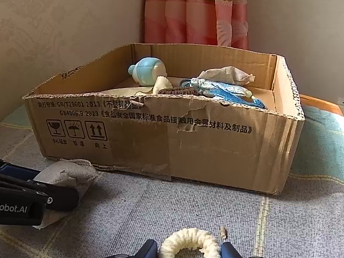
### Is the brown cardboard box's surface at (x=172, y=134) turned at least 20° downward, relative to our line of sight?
Yes.

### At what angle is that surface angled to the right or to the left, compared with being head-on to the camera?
19° to the left.

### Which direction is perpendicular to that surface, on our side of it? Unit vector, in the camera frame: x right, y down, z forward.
(-0.29, 0.49, -0.82)

